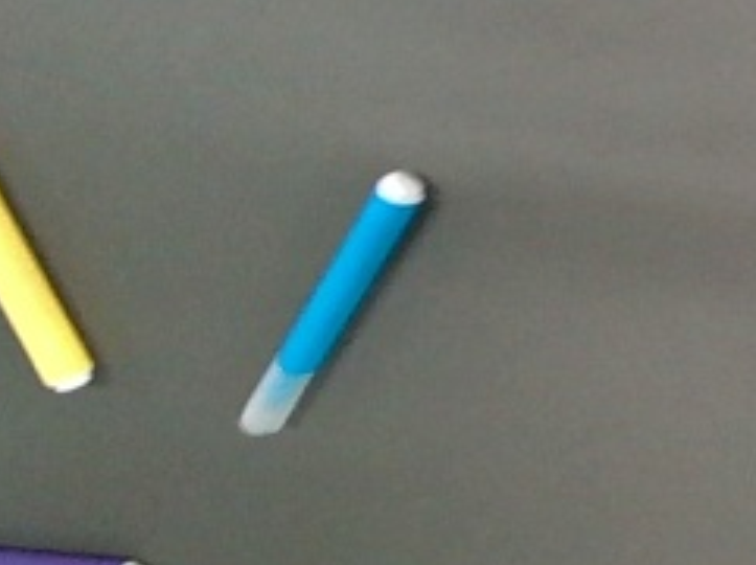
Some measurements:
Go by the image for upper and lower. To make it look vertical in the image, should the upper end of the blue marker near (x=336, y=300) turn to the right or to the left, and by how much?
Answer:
turn it 32° left
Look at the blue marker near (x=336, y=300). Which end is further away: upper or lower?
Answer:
lower
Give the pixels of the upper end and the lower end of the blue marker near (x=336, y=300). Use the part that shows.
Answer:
(x=414, y=175) and (x=252, y=434)
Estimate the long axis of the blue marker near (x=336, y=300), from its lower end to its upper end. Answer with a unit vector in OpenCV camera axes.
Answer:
(0.39, -0.69, -0.61)
